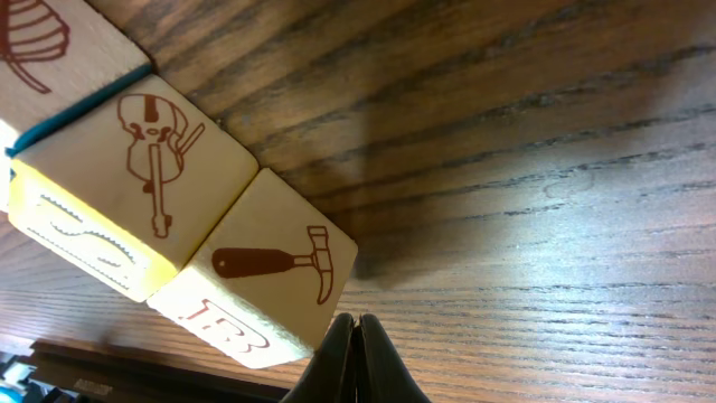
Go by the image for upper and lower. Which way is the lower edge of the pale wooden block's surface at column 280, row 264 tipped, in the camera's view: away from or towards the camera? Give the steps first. Normal (right, down, forward): [0.57, -0.32, -0.76]
Result: Towards
